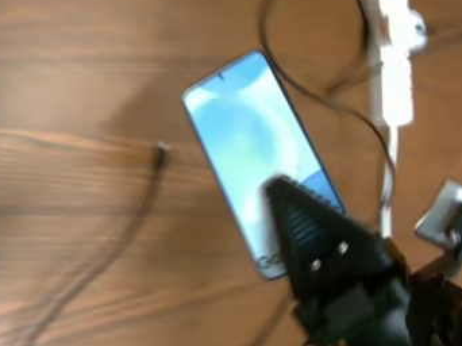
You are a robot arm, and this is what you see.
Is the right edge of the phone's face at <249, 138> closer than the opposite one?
yes
